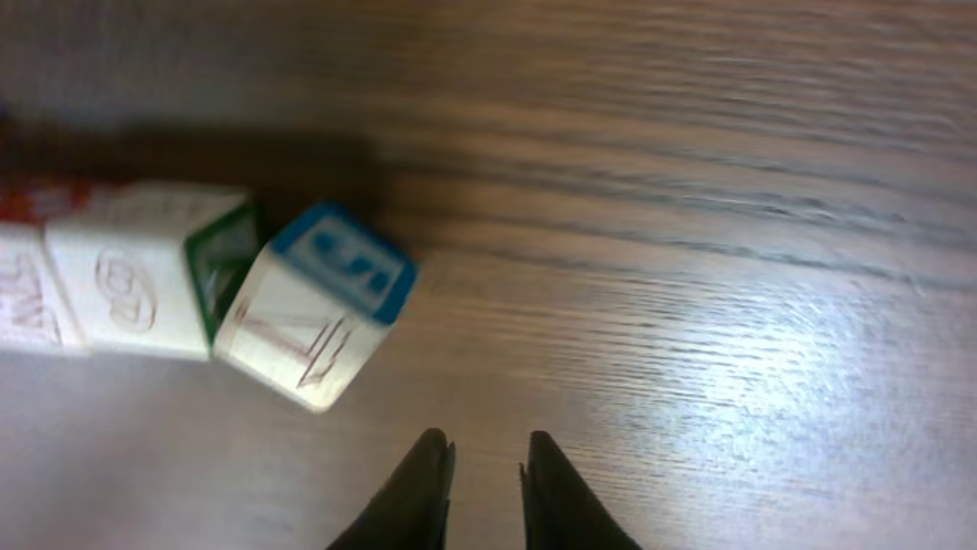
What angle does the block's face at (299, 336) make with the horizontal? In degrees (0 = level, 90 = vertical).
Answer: 3 degrees
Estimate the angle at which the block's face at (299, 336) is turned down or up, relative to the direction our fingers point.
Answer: 1 degree down
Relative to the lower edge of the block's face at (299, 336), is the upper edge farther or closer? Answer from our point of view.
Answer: closer
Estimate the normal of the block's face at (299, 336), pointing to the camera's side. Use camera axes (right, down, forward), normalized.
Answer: (-0.05, 0.43, -0.90)
